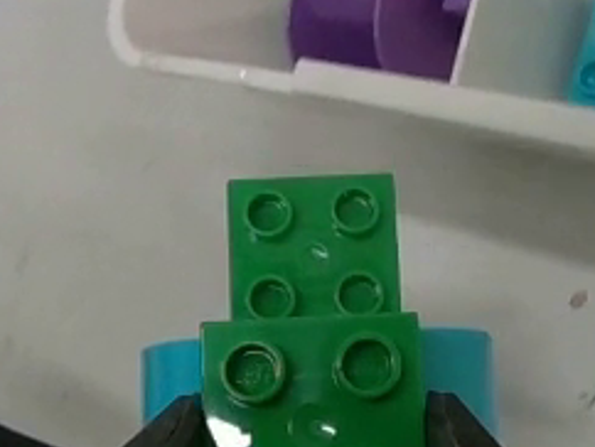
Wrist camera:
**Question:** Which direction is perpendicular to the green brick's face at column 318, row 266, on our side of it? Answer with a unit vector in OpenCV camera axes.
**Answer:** [-0.06, -0.33, -0.94]

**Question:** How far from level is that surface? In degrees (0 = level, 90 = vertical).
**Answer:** 37 deg

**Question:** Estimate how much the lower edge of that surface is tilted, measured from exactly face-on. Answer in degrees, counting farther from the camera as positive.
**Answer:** -17

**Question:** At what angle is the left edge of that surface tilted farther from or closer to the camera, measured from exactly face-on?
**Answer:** 3 deg farther from the camera

